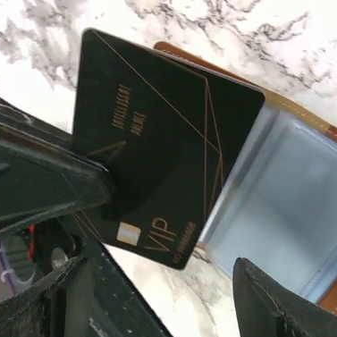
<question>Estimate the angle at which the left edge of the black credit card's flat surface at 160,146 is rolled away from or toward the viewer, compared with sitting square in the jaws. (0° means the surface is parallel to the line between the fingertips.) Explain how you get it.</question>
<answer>Normal (right, down, forward): [-0.22, 0.57, -0.79]
Line between the fingertips: [1.00, -0.01, -0.02]
Result: 12 deg away</answer>
